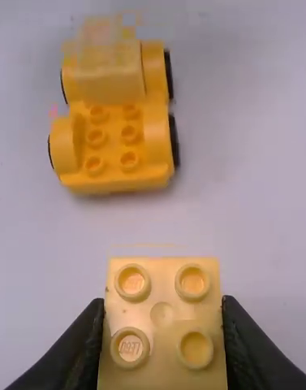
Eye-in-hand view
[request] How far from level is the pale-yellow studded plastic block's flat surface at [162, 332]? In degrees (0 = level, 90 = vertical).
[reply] 5°
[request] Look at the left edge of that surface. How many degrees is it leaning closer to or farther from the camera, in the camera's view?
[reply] 2° farther from the camera
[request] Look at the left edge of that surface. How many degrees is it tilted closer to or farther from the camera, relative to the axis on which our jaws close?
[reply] 1° farther from the camera
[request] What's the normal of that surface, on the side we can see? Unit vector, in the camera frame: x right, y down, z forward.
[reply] [-0.06, -0.47, -0.88]
